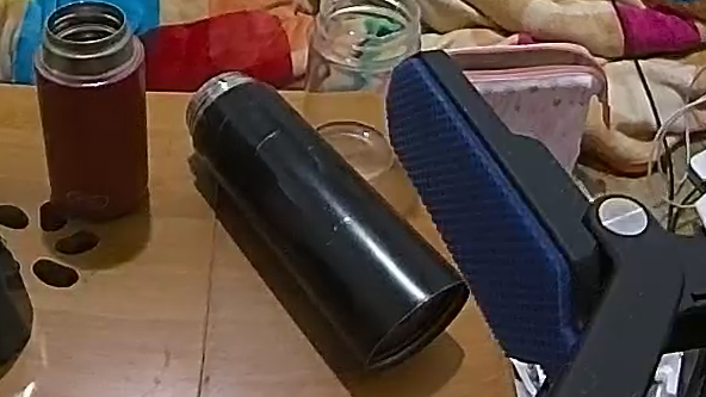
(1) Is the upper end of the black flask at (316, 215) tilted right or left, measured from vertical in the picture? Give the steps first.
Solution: Ends: upper (207, 81); lower (423, 346)
Result: left
